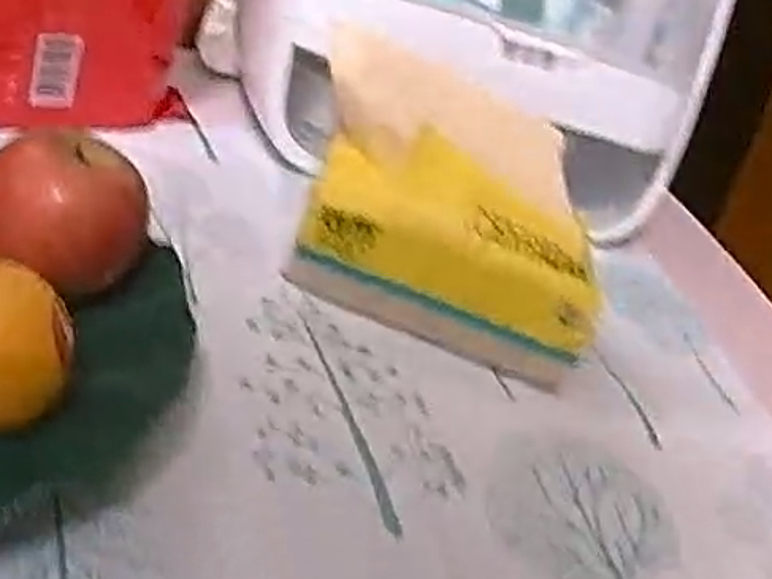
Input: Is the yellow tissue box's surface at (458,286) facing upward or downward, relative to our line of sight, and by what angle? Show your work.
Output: Normal (right, down, forward): (-0.10, 0.42, -0.90)
Result: Downward by 24 degrees
